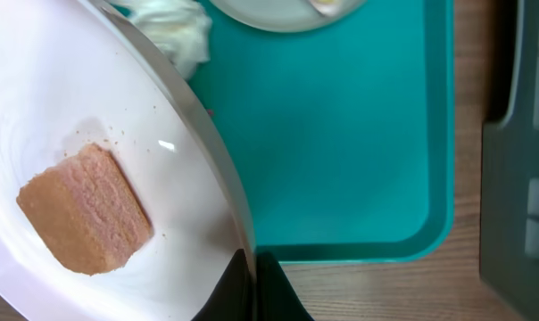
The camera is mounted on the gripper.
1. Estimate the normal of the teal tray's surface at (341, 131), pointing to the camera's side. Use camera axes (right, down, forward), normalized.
x=-0.16, y=0.21, z=-0.96
